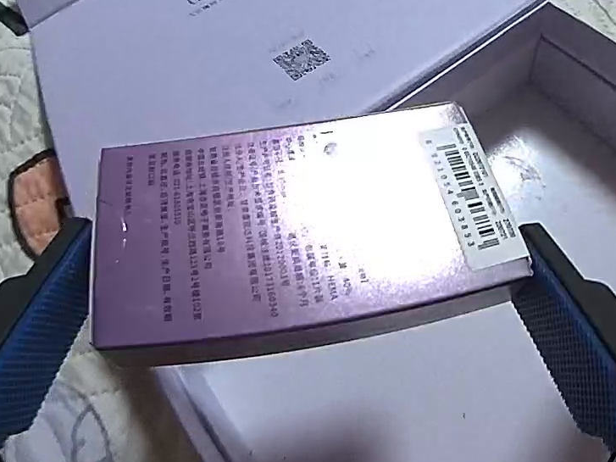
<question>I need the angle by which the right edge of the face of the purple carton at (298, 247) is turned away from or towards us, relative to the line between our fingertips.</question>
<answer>towards by 2 deg</answer>
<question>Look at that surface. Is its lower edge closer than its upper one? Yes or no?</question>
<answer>yes</answer>
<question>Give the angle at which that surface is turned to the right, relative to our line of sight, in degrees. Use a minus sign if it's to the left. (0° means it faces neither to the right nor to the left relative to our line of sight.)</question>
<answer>-1</answer>
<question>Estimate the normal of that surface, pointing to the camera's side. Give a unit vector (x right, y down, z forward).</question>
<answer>x=-0.01, y=-0.44, z=-0.90</answer>
